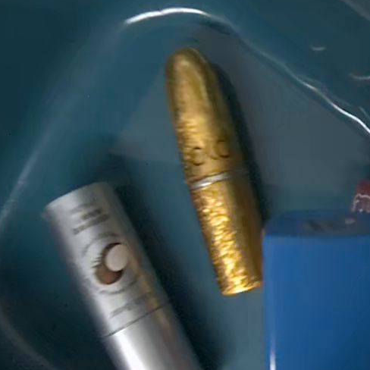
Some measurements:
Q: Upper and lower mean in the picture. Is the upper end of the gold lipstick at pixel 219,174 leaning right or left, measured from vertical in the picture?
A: Left
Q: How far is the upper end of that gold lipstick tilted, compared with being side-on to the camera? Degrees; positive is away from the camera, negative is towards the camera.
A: 5
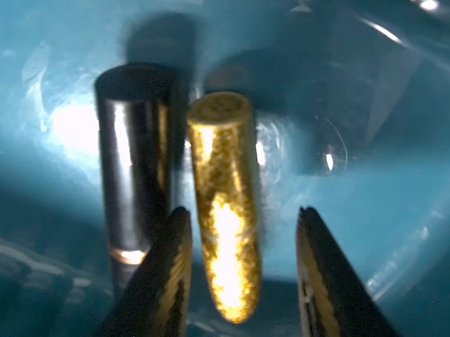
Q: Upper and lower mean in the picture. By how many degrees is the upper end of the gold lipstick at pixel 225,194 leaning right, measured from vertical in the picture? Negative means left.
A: -4
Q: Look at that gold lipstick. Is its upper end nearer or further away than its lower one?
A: Nearer
